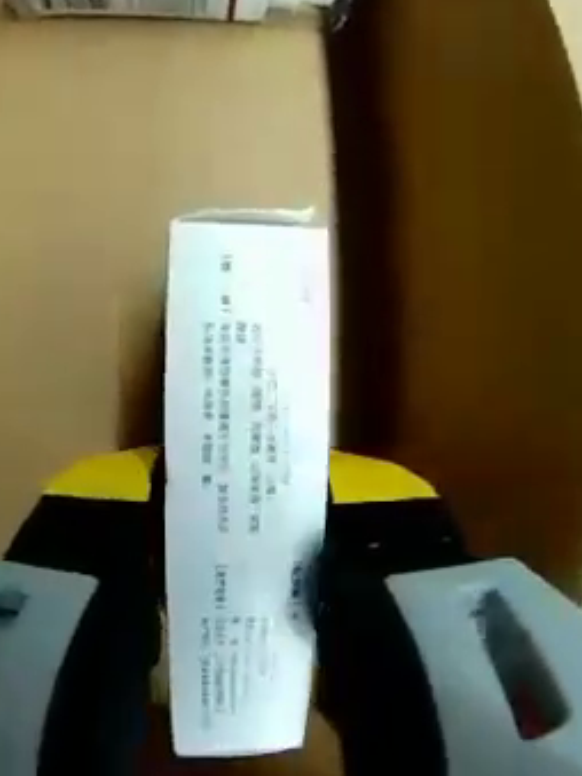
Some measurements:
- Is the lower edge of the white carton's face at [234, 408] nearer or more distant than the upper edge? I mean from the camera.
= more distant
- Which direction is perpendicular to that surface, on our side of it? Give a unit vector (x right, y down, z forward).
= x=0.14, y=0.13, z=-0.98
